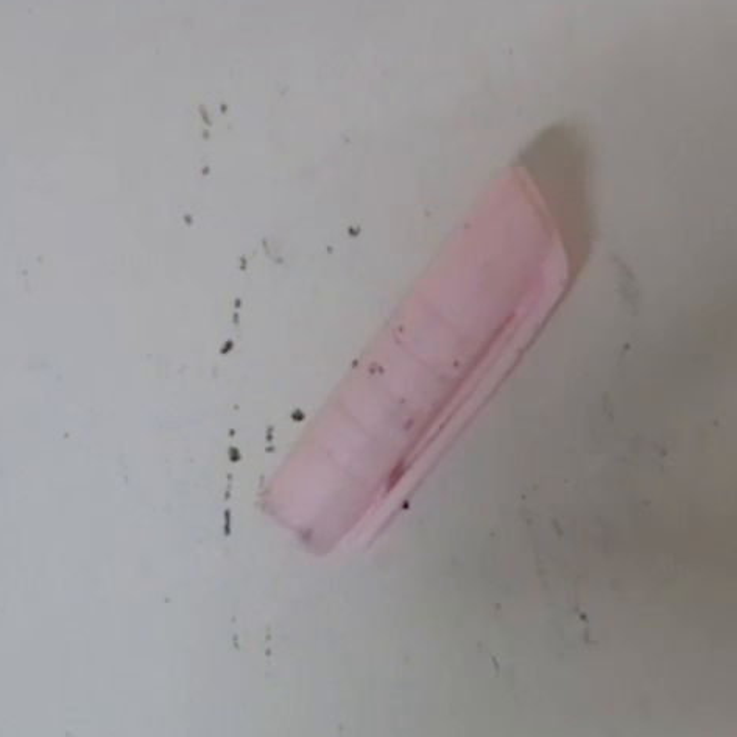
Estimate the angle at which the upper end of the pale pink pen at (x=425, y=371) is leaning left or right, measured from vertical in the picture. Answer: Right by 36 degrees.
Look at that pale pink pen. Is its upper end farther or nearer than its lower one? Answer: Nearer.
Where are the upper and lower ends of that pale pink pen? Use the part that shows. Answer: (x=554, y=195) and (x=299, y=543)
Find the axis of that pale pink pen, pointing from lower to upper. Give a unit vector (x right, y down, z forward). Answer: (0.60, -0.78, -0.18)
